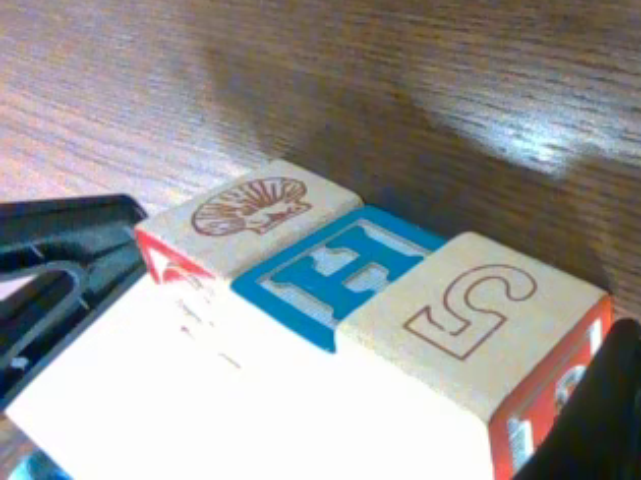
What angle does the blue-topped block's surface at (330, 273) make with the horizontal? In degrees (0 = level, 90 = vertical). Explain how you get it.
Normal (right, down, forward): (-0.23, -0.81, -0.54)
Up: (-0.78, 0.48, -0.41)
Result: 89 deg
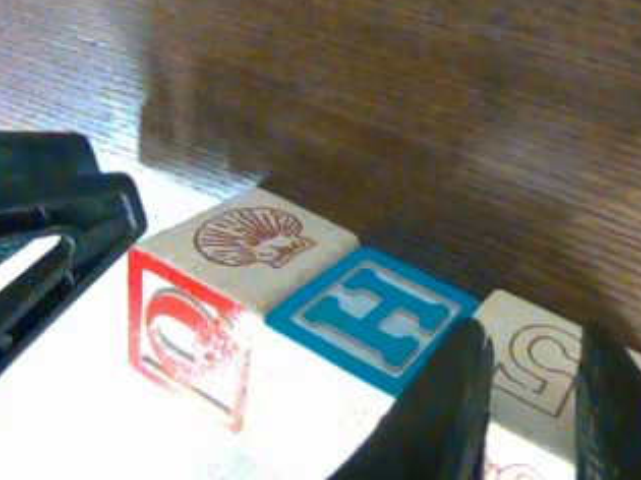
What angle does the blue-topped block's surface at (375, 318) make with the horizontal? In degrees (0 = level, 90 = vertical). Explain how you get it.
Normal (right, down, forward): (0.06, -0.80, -0.60)
Up: (-0.62, 0.40, -0.68)
Result: 87 deg
